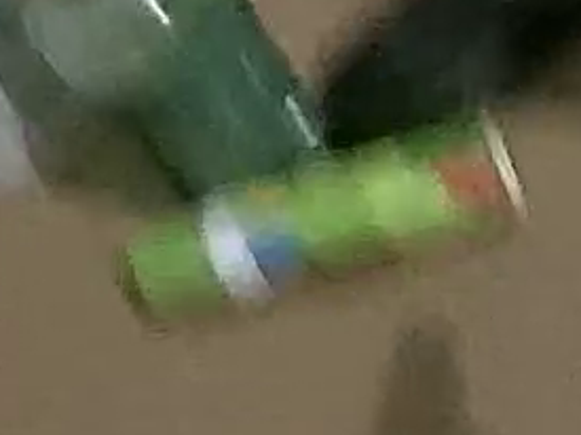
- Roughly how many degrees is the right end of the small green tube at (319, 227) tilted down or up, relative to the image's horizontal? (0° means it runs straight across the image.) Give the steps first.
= Ends: right (513, 158); left (124, 290)
Result: up by 19 degrees
